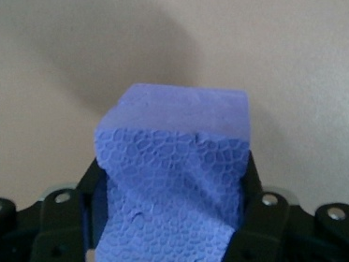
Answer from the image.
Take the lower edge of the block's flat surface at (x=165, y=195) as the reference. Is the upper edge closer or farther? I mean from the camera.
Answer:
closer
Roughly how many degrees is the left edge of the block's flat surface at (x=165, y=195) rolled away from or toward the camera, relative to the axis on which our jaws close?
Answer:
4° away
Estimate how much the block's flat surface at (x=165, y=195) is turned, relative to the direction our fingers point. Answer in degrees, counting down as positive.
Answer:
2
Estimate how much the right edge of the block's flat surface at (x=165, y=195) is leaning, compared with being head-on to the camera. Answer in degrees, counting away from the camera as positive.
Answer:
-11
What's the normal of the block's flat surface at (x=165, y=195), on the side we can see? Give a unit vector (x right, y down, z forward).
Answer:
[-0.14, 0.35, -0.93]
